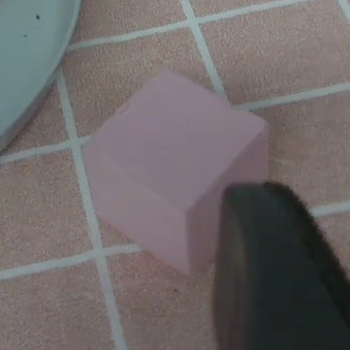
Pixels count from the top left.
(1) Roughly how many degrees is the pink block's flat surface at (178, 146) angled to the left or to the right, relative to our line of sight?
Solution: 8° to the left
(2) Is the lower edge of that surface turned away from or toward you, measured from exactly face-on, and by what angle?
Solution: 35° toward me
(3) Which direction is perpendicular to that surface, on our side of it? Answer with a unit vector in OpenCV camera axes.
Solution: (-0.12, -0.55, -0.83)
